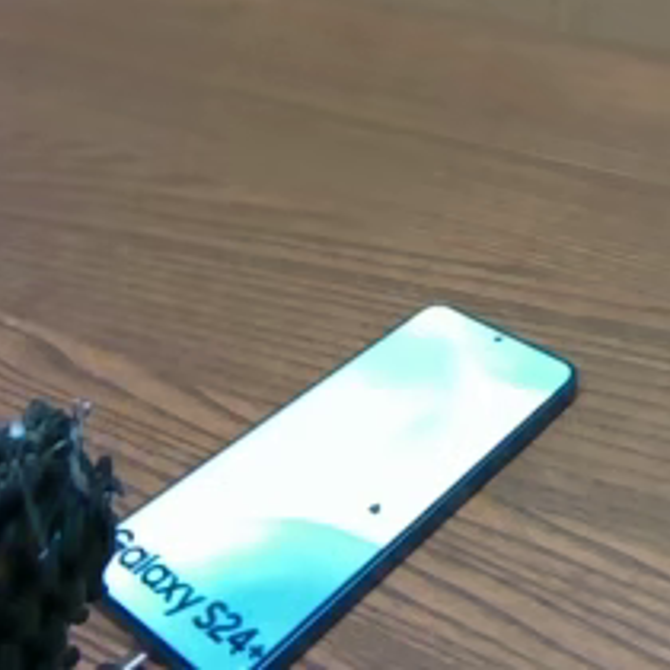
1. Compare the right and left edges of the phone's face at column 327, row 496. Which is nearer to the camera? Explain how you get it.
Normal (right, down, forward): [-0.11, -0.79, -0.60]
Result: right
